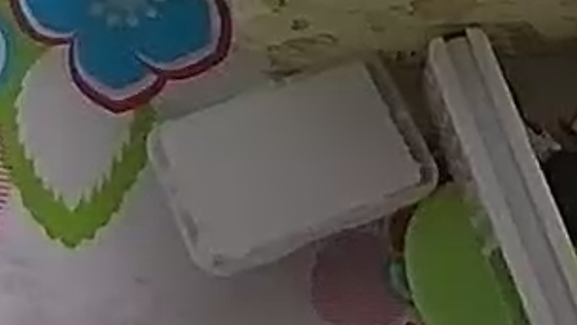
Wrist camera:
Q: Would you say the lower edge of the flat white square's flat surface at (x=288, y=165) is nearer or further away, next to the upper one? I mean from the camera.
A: nearer
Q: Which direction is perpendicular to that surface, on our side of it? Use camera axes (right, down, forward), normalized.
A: (-0.08, -0.22, -0.97)
